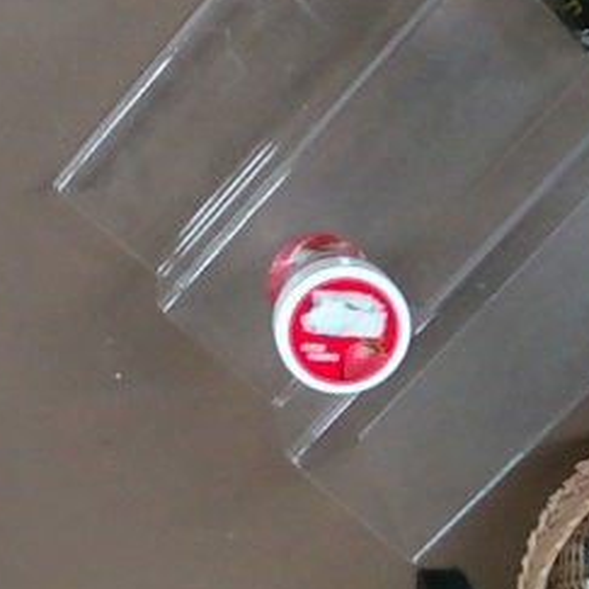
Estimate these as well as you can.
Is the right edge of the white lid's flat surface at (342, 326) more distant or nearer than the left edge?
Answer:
More distant
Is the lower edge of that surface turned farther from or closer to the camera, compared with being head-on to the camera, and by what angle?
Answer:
15° farther
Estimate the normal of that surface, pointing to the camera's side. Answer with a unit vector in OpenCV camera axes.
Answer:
(0.11, 0.23, -0.97)
